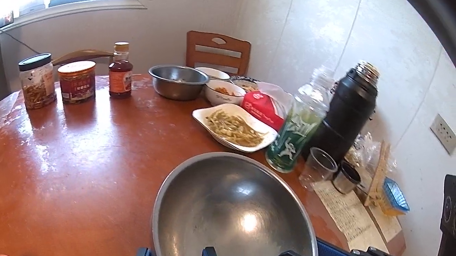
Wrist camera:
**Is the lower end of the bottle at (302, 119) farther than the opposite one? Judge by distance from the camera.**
yes

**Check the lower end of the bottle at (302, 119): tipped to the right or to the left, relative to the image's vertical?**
to the left

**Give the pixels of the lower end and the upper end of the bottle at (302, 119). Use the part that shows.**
(273, 168) and (328, 68)

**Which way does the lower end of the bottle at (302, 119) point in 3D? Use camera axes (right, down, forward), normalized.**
(-0.35, 0.84, 0.42)

